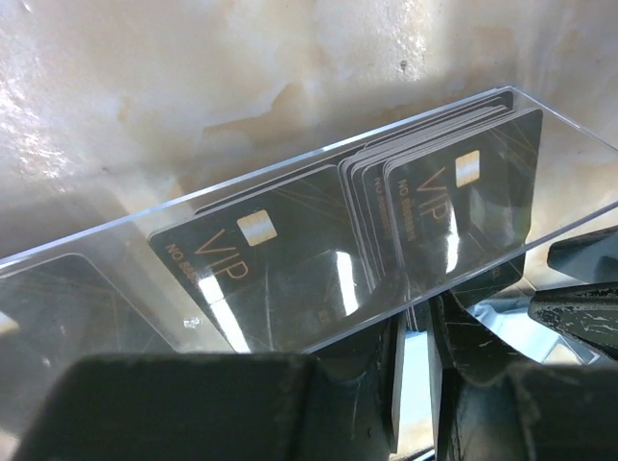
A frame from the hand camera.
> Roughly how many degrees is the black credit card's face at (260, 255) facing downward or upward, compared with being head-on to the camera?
downward by 6 degrees
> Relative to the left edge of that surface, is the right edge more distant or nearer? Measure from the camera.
nearer
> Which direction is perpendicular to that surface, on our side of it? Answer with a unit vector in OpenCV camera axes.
x=-0.08, y=0.05, z=-1.00
